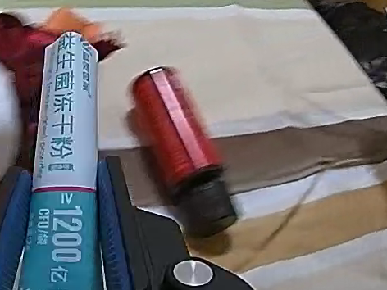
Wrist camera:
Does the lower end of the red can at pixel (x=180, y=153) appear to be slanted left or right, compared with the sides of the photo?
right
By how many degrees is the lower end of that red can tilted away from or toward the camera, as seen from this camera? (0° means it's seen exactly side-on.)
toward the camera by 20 degrees
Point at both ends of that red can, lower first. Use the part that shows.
(x=214, y=236) and (x=145, y=70)
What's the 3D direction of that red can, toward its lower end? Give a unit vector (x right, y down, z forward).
[0.38, 0.86, -0.34]
